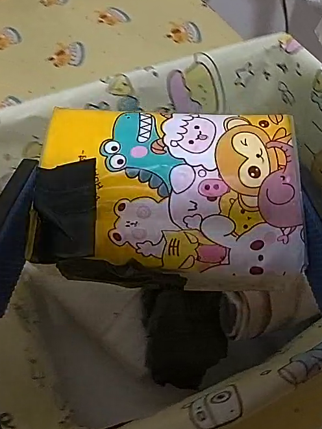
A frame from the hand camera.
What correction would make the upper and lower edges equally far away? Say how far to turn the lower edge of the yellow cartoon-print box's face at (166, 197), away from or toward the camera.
Turn it away from the camera by 19 degrees
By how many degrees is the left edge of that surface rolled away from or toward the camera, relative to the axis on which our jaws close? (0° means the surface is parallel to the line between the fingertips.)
Away by 2 degrees
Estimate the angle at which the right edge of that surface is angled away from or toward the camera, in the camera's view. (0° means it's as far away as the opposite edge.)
Toward by 1 degree
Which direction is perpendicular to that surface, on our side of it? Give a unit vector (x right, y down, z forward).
[-0.03, -0.29, -0.96]
